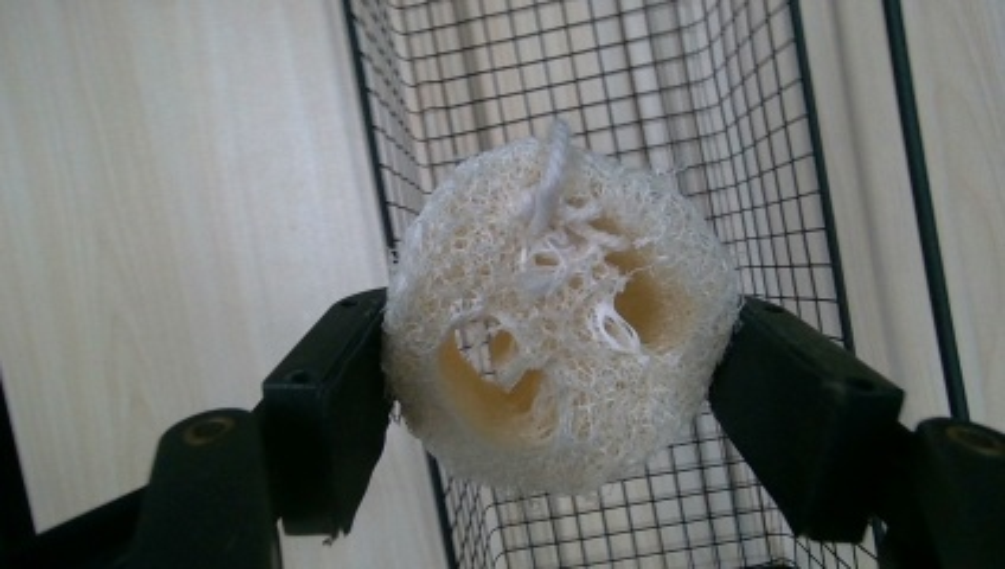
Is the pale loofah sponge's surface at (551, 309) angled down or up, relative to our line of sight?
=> down
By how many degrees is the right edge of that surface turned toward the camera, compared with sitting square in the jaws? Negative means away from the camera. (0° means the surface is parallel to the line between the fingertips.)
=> -5
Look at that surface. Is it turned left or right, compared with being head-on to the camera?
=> right
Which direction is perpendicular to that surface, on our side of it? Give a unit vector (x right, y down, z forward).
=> x=0.10, y=0.15, z=-0.98
